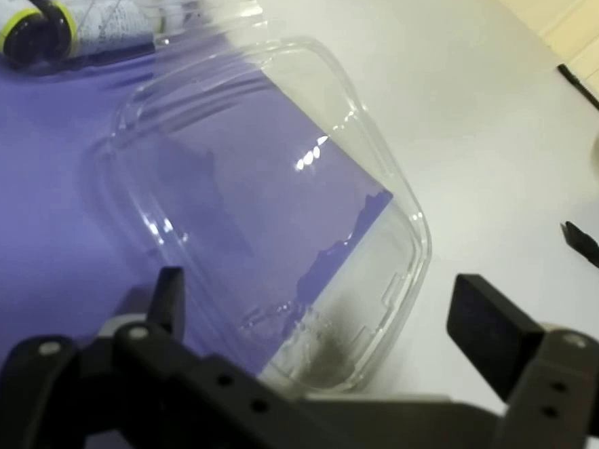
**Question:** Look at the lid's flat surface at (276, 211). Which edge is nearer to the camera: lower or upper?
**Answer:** the lower edge

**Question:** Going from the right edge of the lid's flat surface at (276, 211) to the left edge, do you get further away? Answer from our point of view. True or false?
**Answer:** false

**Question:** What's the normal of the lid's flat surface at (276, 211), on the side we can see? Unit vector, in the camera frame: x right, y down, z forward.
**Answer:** [0.57, -0.56, -0.60]

